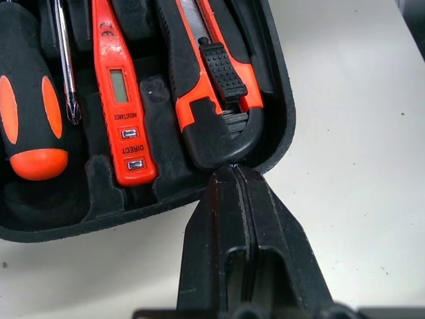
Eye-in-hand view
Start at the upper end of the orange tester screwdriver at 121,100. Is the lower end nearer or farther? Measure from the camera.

nearer

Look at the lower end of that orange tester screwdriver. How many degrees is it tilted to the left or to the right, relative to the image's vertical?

11° right

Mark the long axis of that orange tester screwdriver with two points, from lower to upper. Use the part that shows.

138,185 and 100,0

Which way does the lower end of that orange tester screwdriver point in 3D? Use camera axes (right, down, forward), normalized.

[0.26, 0.94, -0.22]

